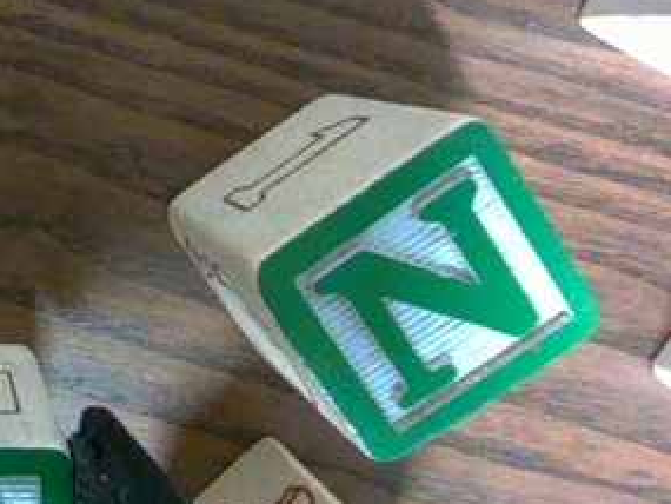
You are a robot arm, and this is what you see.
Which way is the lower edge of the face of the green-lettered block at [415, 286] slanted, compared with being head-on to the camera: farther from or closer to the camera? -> Farther from the camera
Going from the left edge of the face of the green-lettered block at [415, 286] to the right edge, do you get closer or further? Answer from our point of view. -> Further
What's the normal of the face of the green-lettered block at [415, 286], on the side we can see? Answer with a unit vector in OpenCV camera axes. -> (0.46, 0.25, -0.86)
